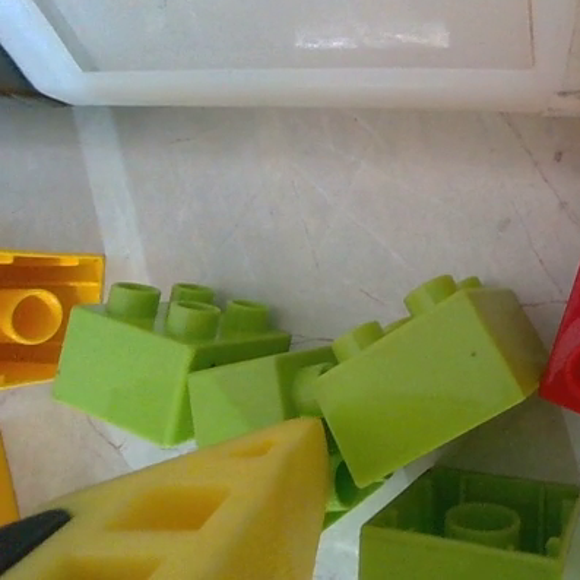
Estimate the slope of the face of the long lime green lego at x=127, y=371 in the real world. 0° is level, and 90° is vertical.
1 degree.
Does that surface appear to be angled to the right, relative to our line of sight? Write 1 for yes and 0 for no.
0
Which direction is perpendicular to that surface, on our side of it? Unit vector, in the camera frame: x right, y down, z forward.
(-0.55, -0.01, -0.83)
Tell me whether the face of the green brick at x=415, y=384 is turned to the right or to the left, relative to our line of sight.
Left.
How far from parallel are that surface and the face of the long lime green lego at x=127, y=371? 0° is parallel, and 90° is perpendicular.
1 degree.
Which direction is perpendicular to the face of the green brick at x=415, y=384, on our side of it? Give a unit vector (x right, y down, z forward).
(-0.57, -0.01, -0.82)
